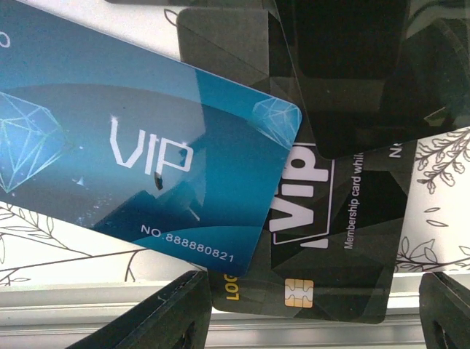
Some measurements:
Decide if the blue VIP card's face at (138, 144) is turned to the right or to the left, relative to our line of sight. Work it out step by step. Normal (right, down, forward): x=-0.27, y=0.40, z=-0.87
Result: left
